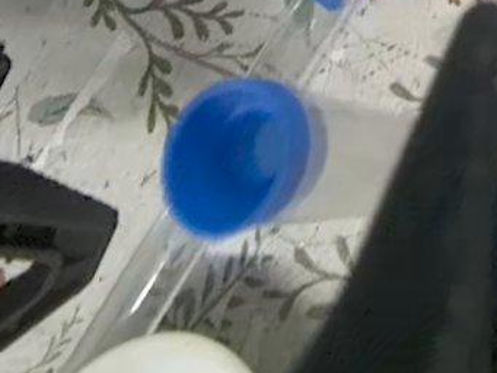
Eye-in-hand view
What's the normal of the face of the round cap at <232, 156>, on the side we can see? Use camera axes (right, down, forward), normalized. (-0.28, -0.12, -0.95)
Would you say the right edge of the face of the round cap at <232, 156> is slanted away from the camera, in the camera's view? no
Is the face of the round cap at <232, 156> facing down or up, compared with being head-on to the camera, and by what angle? 9 deg up
